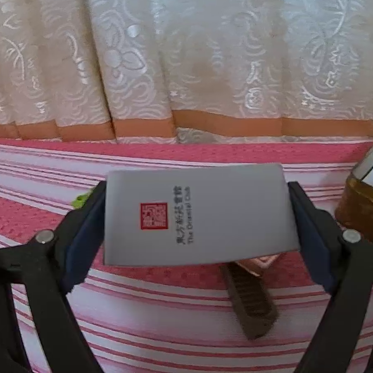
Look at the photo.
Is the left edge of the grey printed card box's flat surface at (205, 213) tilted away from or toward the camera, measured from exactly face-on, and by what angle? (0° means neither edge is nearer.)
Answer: 4° toward the camera
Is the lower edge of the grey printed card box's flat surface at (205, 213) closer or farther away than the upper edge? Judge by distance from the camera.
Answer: closer
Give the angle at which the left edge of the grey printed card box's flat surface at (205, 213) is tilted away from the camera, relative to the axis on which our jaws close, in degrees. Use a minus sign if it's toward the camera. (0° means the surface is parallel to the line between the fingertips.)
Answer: -1
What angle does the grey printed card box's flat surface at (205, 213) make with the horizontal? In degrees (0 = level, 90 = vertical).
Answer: 31°
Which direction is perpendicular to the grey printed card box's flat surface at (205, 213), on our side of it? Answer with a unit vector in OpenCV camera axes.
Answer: (-0.01, -0.35, -0.94)
